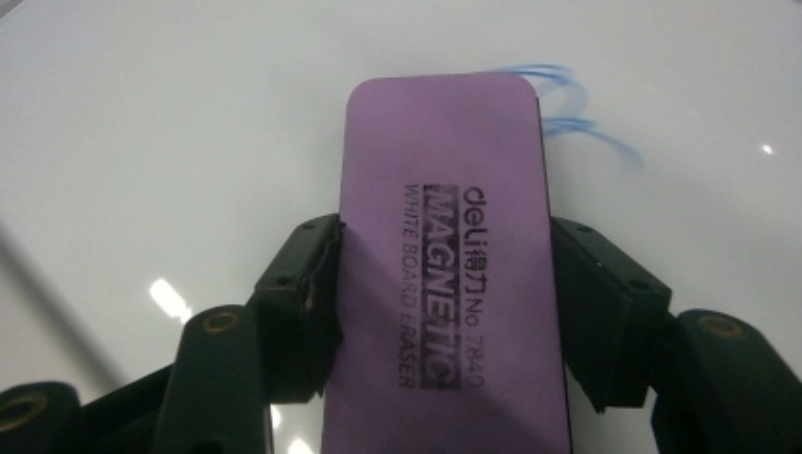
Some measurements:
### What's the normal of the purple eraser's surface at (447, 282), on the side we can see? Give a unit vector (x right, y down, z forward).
(-0.10, -0.26, -0.96)

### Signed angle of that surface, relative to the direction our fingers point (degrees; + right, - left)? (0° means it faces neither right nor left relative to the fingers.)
-8

